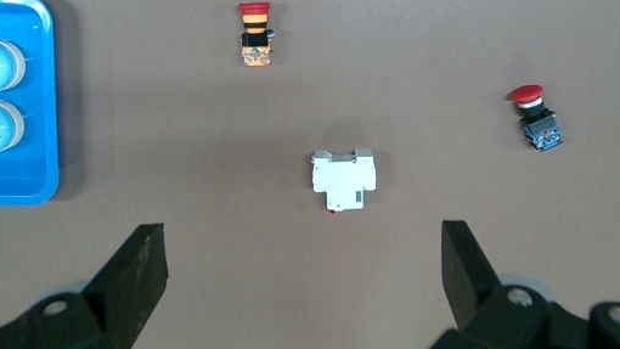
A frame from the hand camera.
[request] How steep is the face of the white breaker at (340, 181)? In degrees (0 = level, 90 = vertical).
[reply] 0 deg
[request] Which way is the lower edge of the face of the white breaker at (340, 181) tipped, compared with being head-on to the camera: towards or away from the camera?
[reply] Away
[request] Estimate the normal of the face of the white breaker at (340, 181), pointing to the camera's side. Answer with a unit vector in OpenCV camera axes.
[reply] (-0.05, 0.32, -0.94)
